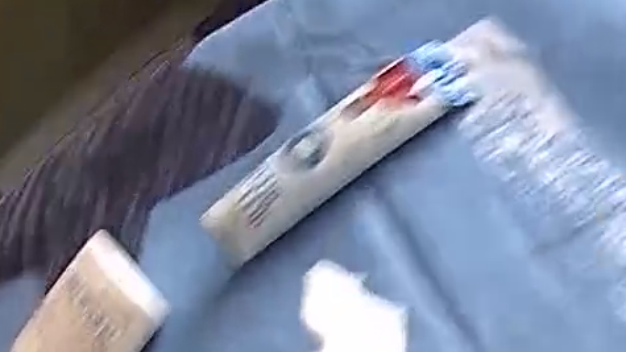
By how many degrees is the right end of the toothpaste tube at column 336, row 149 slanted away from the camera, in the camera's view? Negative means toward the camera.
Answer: 11
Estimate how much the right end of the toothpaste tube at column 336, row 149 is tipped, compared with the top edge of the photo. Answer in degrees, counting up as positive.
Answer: 37
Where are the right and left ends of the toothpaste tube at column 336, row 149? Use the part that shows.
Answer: column 464, row 59 and column 215, row 247
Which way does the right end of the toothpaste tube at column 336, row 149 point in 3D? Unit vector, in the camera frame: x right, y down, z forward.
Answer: (0.81, -0.57, 0.14)
